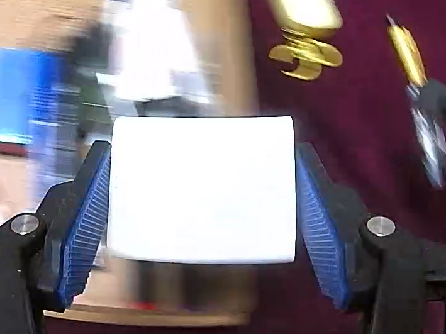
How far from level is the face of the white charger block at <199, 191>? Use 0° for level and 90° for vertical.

23 degrees

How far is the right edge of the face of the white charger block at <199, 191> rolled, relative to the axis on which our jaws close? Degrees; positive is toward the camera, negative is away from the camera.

6

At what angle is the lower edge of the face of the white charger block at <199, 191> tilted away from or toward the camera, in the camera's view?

7 degrees toward

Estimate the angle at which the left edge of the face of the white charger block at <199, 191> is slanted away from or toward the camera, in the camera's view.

5 degrees away

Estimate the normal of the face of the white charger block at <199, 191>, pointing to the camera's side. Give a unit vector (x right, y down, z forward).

[-0.03, -0.18, -0.98]

